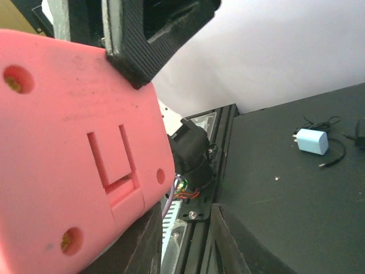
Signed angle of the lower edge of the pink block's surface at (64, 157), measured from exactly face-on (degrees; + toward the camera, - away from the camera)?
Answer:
4
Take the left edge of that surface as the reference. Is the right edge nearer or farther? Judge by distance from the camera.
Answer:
farther
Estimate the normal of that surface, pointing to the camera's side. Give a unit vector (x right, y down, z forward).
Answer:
(0.87, -0.12, -0.47)
